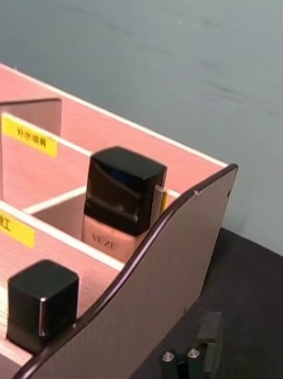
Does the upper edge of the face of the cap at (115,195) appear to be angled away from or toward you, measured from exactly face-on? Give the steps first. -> Normal (right, down, forward): x=-0.51, y=0.33, z=-0.80
Result: Toward me
